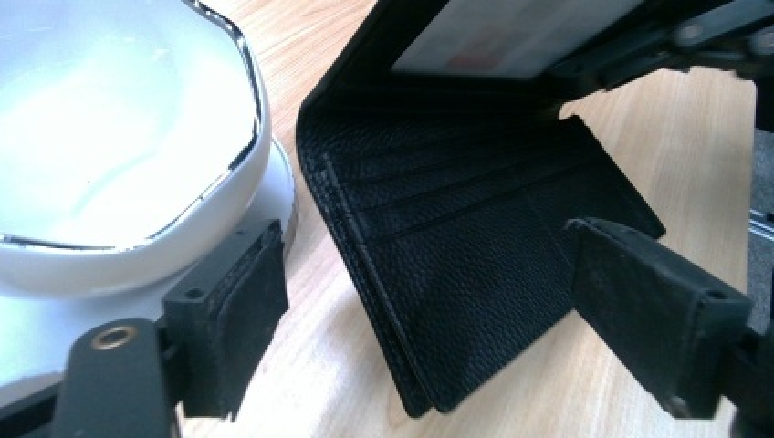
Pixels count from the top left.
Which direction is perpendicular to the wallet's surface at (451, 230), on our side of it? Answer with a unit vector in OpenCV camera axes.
(0.43, -0.36, -0.82)
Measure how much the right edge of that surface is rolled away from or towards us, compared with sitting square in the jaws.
Away by 26 degrees
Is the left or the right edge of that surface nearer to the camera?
Left
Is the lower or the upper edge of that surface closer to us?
Lower
